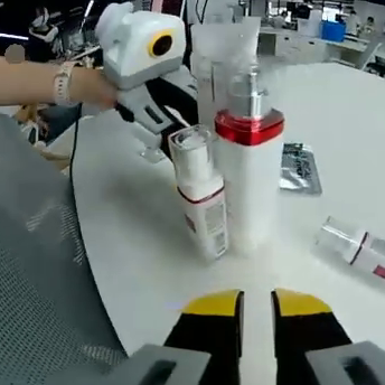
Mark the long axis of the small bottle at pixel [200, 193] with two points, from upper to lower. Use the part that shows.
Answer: [186, 127] and [217, 258]
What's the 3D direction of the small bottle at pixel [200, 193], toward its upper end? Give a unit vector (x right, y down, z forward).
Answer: (-0.21, -0.81, -0.56)
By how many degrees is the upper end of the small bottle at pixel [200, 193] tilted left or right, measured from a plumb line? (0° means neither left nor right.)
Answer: 2° left
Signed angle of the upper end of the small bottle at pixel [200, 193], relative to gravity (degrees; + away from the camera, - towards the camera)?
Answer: 7
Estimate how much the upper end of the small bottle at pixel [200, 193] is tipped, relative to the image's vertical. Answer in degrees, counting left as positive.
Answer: 13
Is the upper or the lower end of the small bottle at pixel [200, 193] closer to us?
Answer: The upper end
